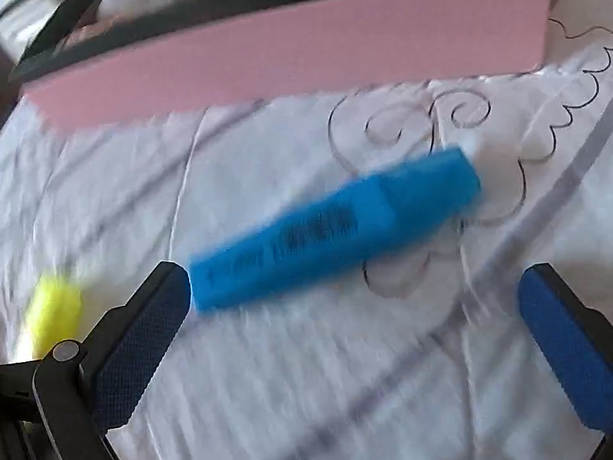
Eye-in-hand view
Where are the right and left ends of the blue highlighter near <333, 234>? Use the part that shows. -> <472, 165> and <191, 297>
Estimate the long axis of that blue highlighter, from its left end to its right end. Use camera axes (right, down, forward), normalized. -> [0.90, -0.42, -0.15]
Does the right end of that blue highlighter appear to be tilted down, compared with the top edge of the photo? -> no
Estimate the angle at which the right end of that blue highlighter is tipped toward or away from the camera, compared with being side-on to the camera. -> 6 degrees toward the camera
